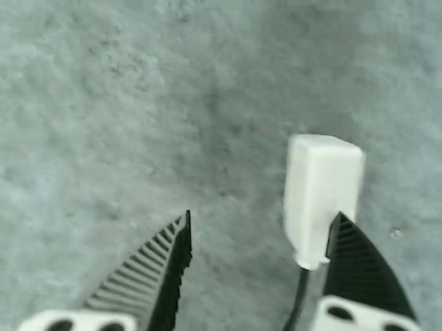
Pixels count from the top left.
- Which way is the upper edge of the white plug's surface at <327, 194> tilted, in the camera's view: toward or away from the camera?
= toward the camera
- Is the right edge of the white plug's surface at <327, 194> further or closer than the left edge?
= further
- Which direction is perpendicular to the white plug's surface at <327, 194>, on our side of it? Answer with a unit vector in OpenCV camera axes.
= [0.11, 0.24, -0.96]
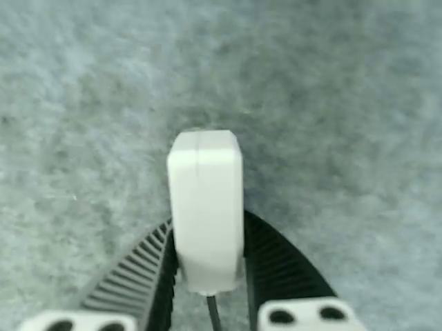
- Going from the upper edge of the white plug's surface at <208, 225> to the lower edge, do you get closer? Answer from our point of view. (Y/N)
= N
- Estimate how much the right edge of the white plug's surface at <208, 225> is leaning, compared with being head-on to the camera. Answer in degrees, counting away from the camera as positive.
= -4
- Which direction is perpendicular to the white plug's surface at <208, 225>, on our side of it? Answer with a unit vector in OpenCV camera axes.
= [-0.02, 0.44, -0.90]
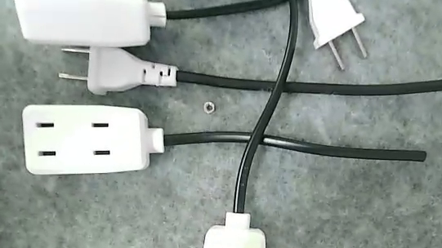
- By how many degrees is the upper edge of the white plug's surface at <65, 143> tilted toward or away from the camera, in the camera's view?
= away from the camera by 2°
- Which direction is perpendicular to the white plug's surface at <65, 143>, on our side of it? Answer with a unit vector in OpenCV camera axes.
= [0.13, -0.10, -0.99]
